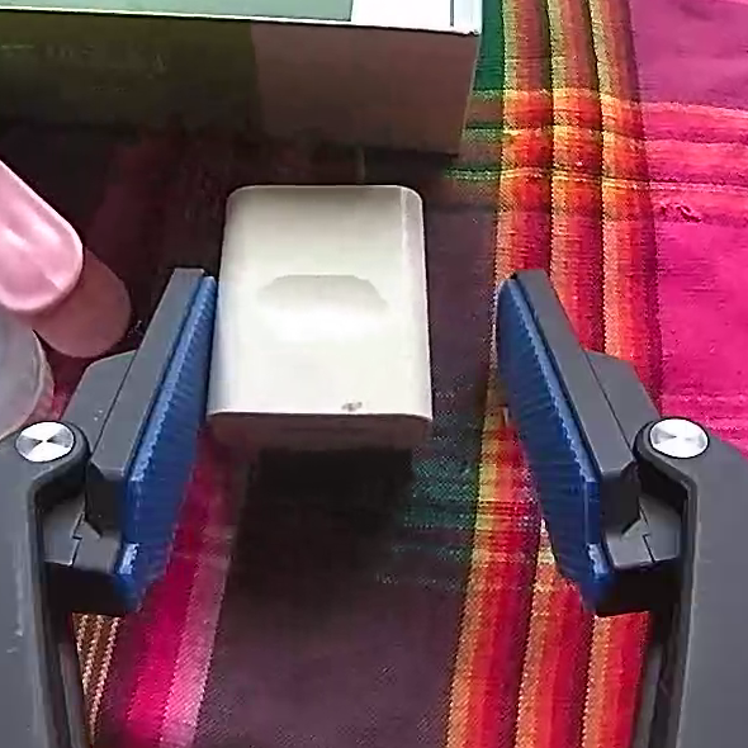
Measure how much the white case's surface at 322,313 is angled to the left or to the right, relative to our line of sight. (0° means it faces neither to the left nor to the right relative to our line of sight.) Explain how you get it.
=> Normal (right, down, forward): [0.07, -0.35, -0.94]
Result: 1° to the right
